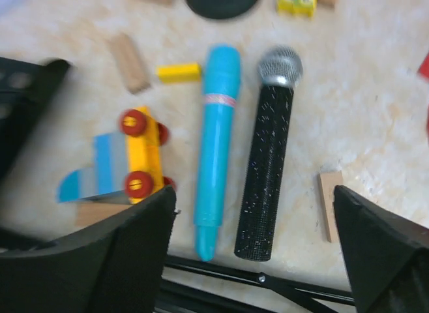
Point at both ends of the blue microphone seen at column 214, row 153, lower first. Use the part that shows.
column 205, row 261 and column 223, row 45
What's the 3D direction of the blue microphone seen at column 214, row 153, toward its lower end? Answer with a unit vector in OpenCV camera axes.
(-0.08, 0.99, -0.09)
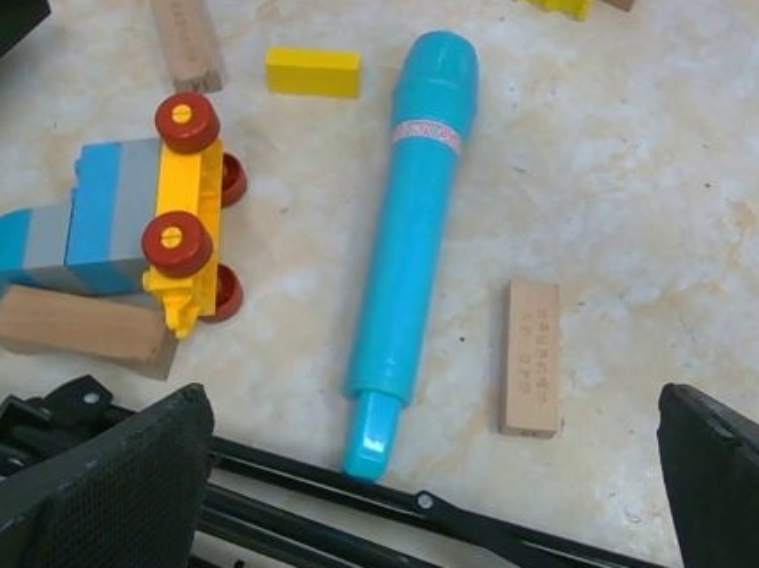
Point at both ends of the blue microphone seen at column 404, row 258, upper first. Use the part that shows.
column 450, row 32 and column 360, row 478
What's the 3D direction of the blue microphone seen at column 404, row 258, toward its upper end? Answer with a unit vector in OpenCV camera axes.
(0.19, -0.91, 0.37)
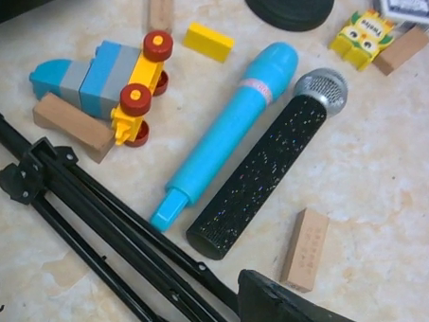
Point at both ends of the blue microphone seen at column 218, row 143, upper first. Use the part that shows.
column 289, row 45 and column 157, row 228
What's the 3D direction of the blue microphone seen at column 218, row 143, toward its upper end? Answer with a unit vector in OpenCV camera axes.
(0.50, -0.71, 0.50)
